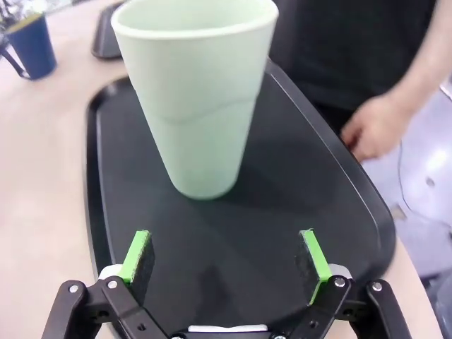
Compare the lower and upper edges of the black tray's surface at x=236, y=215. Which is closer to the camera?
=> the lower edge
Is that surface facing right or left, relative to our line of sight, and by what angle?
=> right by 3°
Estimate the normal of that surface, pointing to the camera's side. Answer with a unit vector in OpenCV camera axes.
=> (0.02, -0.56, -0.83)
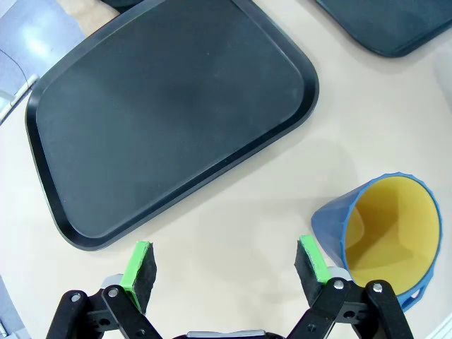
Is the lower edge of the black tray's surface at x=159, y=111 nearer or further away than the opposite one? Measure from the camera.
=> nearer
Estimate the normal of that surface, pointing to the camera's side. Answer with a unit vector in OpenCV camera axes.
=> (-0.10, -0.14, -0.98)
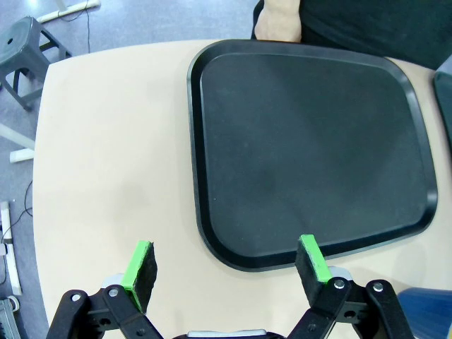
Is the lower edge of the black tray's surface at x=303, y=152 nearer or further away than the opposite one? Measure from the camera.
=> nearer
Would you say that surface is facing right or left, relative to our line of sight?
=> right
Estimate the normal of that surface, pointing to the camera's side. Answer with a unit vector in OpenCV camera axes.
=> (0.12, -0.19, -0.97)
